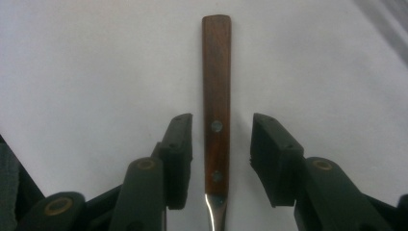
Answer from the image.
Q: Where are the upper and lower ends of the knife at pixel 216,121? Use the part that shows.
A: 216,15 and 215,230
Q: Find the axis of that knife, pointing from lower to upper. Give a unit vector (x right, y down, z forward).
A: (0.00, -1.00, -0.02)
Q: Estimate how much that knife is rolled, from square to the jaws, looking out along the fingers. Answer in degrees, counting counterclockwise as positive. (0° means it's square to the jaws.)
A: 0
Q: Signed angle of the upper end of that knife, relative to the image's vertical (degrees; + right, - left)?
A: 0
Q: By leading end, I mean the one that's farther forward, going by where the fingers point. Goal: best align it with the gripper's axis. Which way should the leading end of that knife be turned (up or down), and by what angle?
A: turn it 74 degrees down
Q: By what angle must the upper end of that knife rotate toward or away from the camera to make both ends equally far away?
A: turn it 4 degrees away from the camera
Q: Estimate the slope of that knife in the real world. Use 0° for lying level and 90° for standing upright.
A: 2 degrees
